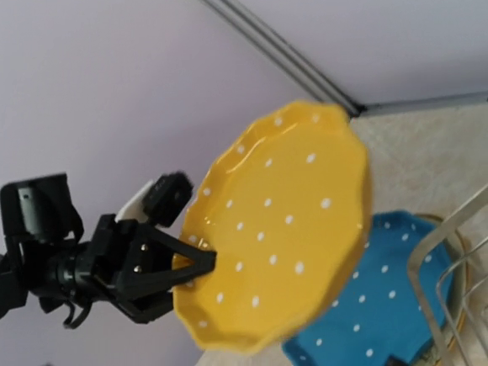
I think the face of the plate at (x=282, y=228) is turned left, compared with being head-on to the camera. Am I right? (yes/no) yes
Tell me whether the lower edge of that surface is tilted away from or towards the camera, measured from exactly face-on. towards the camera
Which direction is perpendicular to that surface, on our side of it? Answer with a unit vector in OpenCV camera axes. (-0.76, -0.42, -0.49)
